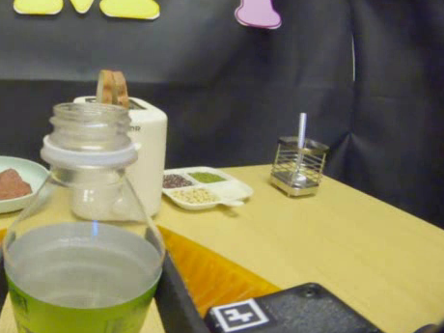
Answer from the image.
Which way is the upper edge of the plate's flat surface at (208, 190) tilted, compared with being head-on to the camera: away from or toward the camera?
Away
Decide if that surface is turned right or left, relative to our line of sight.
Right
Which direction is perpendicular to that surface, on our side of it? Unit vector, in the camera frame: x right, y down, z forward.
(0.15, -0.94, -0.31)
